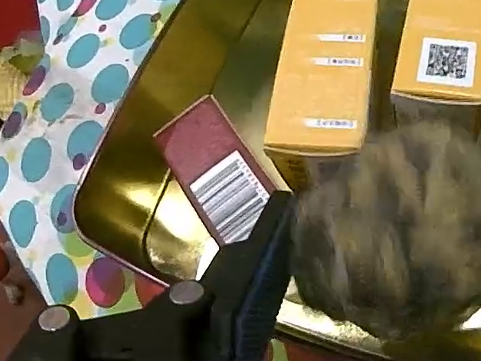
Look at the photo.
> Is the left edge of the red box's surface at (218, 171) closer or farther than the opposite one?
farther
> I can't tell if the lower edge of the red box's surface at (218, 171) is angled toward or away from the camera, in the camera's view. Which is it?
toward the camera
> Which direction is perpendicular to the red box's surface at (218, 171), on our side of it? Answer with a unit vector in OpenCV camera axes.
[-0.35, -0.32, -0.88]
